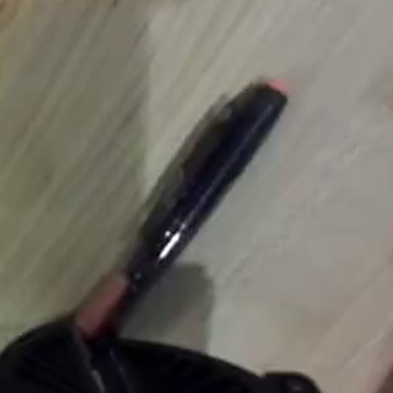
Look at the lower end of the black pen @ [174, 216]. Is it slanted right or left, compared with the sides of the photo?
Left.
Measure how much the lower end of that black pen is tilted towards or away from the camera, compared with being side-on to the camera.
1 degree towards.
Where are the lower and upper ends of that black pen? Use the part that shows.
[90, 337] and [271, 77]
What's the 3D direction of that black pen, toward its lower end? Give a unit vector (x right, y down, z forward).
x=-0.54, y=0.84, z=-0.05
